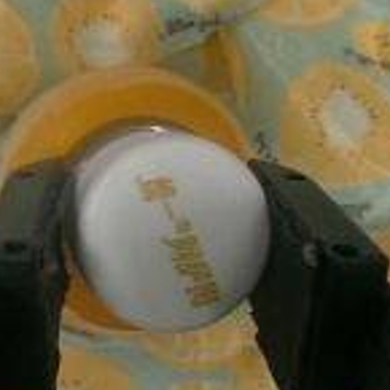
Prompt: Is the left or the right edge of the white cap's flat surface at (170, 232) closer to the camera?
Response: Left

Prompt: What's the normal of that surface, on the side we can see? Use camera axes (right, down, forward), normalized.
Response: [0.24, -0.02, -0.97]

